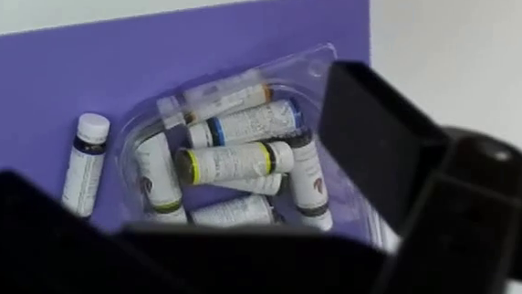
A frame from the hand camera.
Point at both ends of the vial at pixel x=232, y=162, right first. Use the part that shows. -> x=292, y=155 and x=175, y=170
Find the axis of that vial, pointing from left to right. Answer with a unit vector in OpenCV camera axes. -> x=0.84, y=-0.14, z=0.52
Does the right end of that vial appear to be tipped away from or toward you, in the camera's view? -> Away from me.
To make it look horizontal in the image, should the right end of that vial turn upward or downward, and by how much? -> Turn it downward by 8 degrees.
